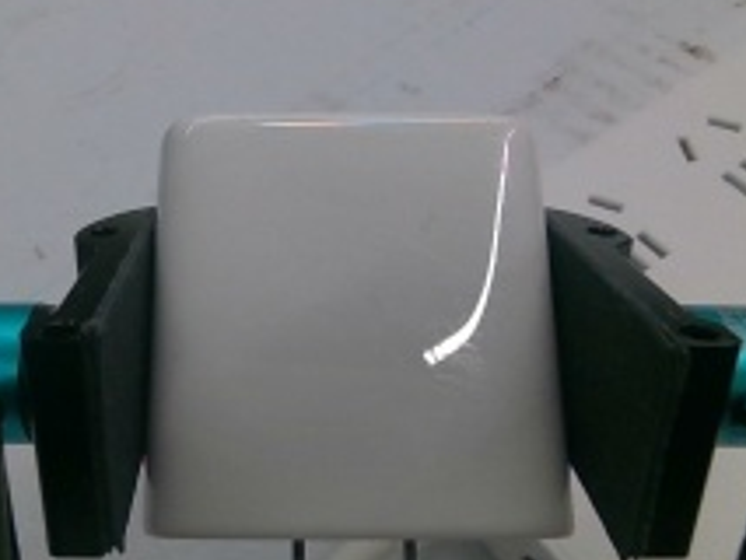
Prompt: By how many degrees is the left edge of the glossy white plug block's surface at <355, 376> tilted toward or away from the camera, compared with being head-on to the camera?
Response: 5 deg toward

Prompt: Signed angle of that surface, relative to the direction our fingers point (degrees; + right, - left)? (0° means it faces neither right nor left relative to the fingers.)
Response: -1

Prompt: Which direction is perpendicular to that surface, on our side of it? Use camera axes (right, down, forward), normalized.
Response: (0.11, -0.06, -0.99)

